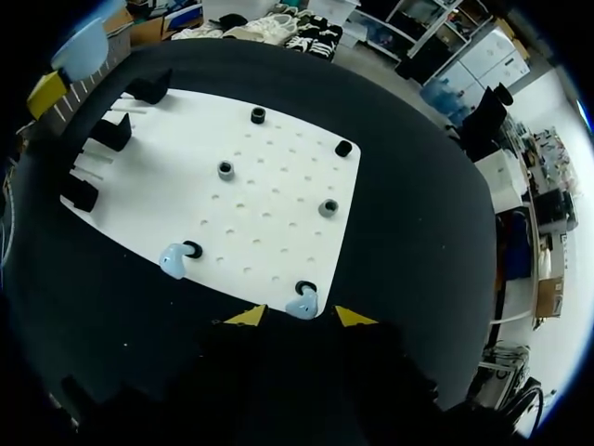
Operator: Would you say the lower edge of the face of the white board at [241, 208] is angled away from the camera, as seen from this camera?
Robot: no
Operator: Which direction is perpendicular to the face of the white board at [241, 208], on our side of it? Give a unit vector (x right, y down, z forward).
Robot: x=0.23, y=-0.23, z=-0.94
